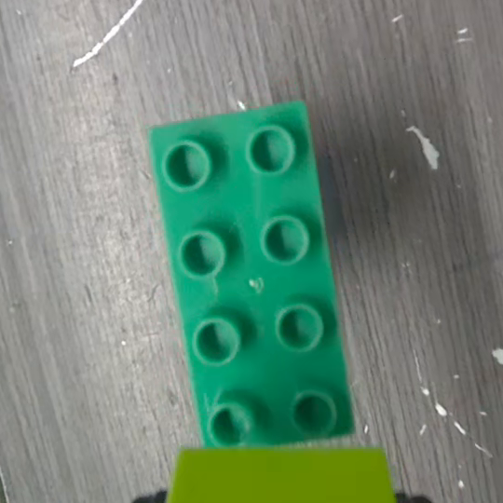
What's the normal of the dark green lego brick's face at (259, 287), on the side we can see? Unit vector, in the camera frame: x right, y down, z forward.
[-0.07, 0.19, -0.98]
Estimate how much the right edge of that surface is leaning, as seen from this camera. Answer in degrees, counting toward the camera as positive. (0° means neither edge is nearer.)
3
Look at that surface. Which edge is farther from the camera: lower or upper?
The lower edge.
